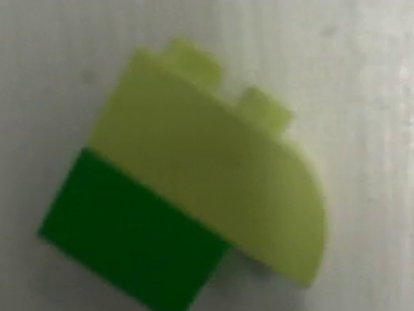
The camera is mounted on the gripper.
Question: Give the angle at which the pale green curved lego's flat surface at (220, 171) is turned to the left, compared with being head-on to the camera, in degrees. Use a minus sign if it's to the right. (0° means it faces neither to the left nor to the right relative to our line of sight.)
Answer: 2

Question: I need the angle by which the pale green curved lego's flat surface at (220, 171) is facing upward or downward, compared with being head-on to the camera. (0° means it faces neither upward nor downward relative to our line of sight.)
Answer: Down by 1°

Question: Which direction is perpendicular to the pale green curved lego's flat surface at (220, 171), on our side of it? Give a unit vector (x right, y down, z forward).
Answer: x=-0.05, y=0.00, z=-1.00

